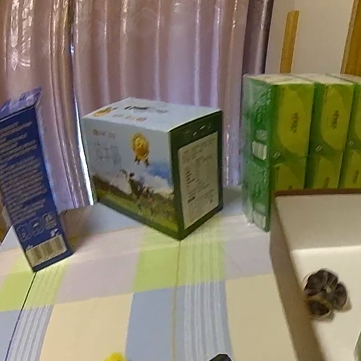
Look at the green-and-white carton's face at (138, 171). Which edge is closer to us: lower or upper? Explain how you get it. Normal (right, down, forward): [-0.67, 0.40, -0.63]
Result: the upper edge
